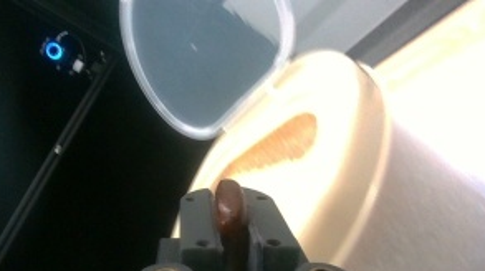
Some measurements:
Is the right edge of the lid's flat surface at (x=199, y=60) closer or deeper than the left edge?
Closer
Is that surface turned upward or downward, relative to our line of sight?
Down
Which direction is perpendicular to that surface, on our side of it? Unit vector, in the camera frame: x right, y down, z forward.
(-0.53, 0.51, -0.68)
